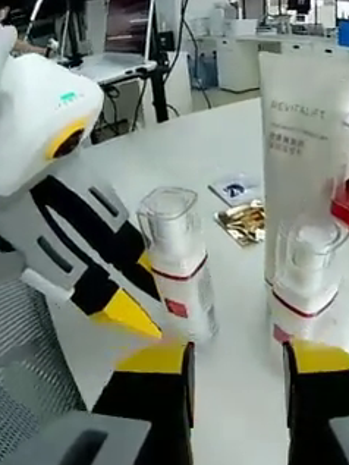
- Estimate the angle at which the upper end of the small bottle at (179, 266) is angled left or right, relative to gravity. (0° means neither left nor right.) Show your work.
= Ends: upper (160, 187); lower (201, 342)
Axis, lower to upper (right, down, forward): x=-0.19, y=-0.80, z=-0.57
Up: x=-0.16, y=-0.78, z=-0.61
Result: 1° left
